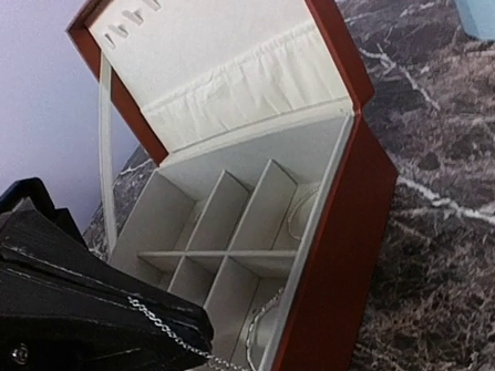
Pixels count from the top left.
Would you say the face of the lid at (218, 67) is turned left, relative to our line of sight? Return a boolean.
true
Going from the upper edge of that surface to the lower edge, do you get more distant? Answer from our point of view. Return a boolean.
true
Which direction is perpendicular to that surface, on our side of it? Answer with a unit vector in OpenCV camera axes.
(-0.53, 0.60, -0.60)
